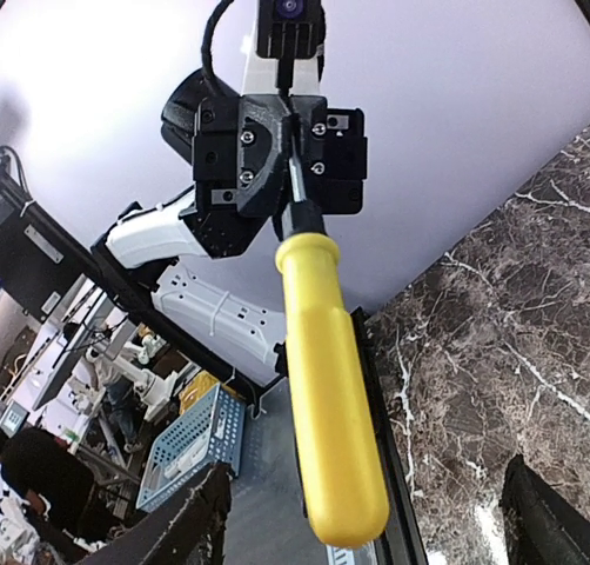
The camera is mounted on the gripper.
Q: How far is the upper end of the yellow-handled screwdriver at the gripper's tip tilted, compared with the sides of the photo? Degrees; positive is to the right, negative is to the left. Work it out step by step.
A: Ends: upper column 294, row 141; lower column 353, row 547
Result: -8
